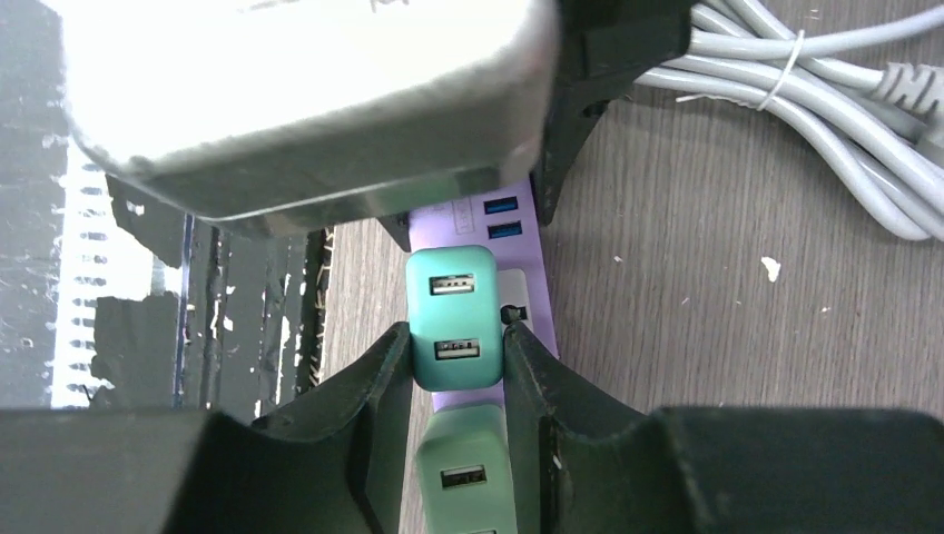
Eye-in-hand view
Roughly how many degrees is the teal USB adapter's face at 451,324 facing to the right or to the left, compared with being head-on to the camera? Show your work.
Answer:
Normal (right, down, forward): x=-0.01, y=-0.13, z=-0.99
Result: 3° to the left.
